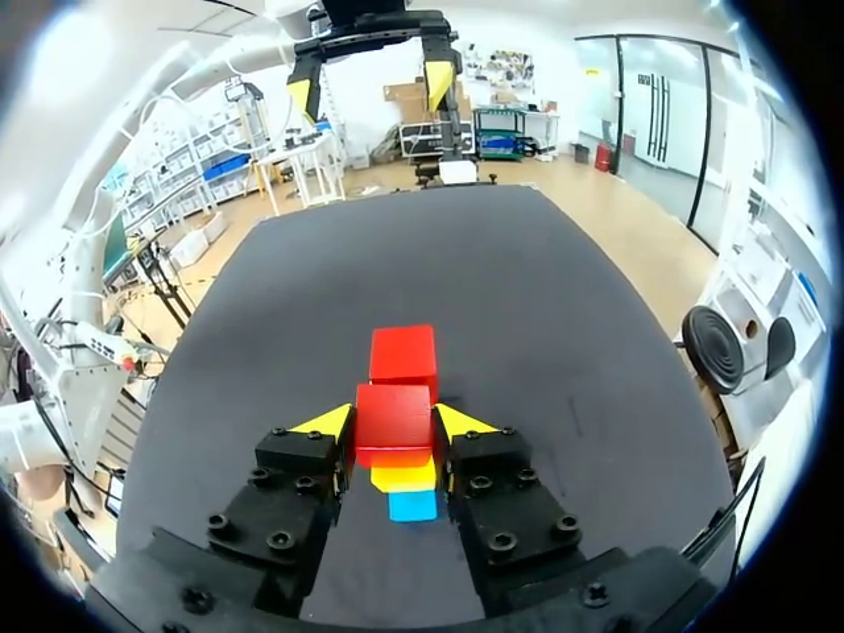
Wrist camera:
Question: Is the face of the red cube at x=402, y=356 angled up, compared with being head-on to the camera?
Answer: Yes

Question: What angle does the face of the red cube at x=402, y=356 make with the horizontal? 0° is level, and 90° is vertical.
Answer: 2°

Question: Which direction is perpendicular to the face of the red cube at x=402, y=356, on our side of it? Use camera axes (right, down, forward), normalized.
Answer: (-0.06, -0.67, -0.74)

